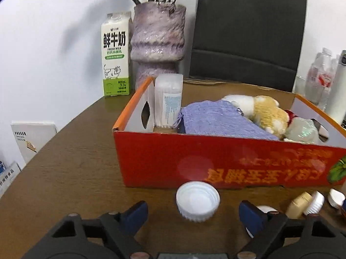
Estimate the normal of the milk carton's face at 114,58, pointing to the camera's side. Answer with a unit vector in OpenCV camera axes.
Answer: [0.04, 0.46, -0.89]
